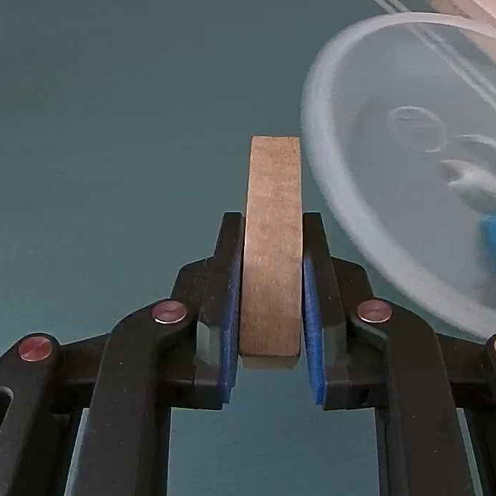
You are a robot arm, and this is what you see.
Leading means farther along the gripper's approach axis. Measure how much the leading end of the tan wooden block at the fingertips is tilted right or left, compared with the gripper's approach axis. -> 2° right
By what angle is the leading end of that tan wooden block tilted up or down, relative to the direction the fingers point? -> 33° up
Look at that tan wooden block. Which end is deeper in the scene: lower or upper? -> Upper
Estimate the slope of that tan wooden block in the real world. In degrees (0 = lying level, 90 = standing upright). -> 2°
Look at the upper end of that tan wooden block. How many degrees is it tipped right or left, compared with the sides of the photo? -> 2° right
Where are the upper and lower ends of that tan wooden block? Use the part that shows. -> <277, 136> and <270, 368>
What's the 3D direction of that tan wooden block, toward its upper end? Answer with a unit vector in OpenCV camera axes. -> (0.06, -0.91, 0.41)
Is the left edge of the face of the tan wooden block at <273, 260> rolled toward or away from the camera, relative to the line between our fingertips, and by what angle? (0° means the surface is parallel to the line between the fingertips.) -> 6° toward
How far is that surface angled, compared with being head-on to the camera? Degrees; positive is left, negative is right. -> -7
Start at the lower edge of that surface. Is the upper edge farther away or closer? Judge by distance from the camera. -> Farther away
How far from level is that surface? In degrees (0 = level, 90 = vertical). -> 2°
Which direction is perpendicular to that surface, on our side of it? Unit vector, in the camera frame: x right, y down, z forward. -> (0.07, -0.41, -0.91)
